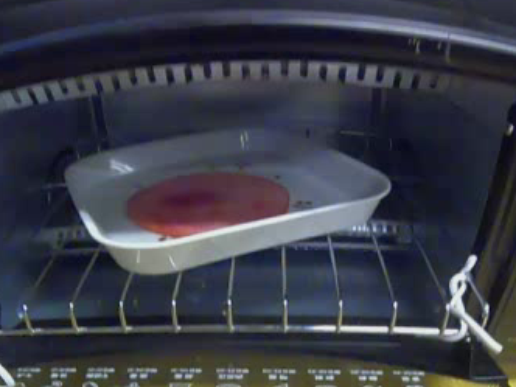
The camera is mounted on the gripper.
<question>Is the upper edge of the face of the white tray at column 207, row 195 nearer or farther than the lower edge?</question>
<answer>farther</answer>
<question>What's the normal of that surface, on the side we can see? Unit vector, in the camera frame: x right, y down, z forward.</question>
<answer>[-0.01, -0.88, -0.48]</answer>
